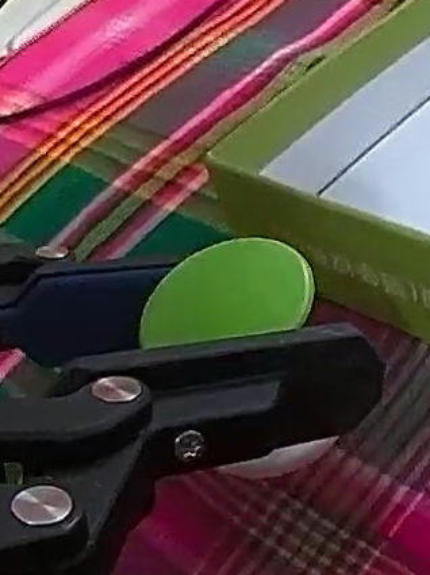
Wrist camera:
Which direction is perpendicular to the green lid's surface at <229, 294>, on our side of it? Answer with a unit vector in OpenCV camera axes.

[-0.38, -0.64, -0.67]

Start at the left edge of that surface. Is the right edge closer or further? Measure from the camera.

Closer

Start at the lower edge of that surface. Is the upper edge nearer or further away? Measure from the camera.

Further away

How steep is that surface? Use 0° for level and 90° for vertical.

5°

